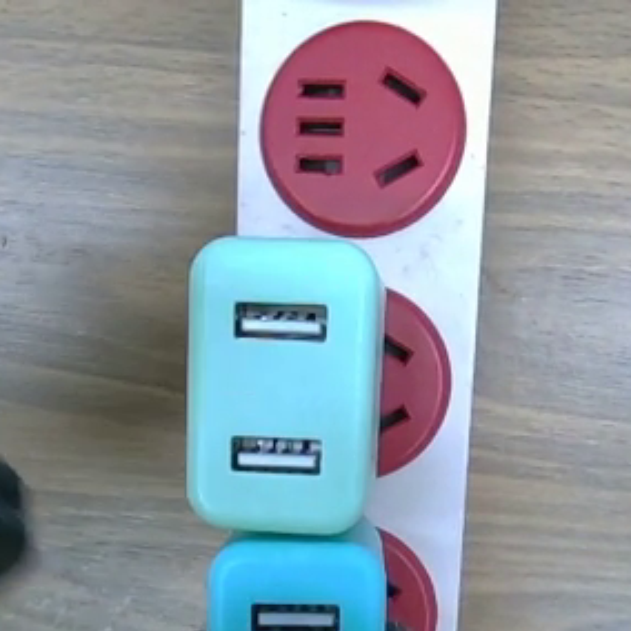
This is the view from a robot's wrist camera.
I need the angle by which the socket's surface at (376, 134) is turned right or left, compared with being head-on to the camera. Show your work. Normal (right, down, forward): x=-0.11, y=-0.02, z=-0.99
Result: 3° left
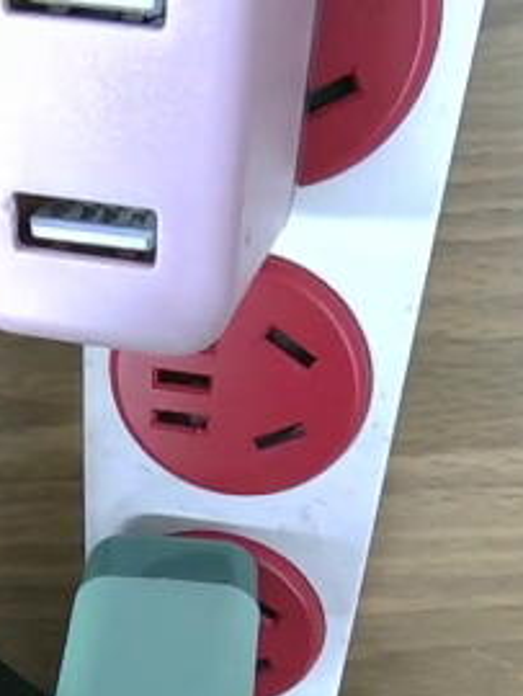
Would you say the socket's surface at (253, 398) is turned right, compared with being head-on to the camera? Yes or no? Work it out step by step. Normal (right, down, forward): x=-0.13, y=0.35, z=-0.93
Result: no
